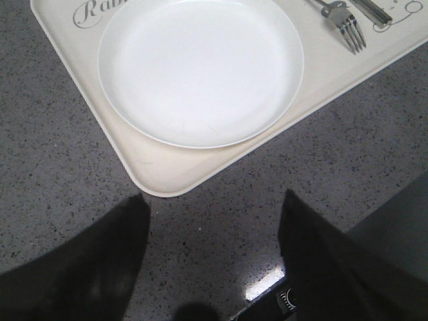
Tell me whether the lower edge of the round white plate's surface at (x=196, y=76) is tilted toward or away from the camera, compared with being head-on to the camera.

toward

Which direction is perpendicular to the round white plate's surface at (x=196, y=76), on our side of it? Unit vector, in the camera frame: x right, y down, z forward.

x=0.02, y=-0.34, z=-0.94

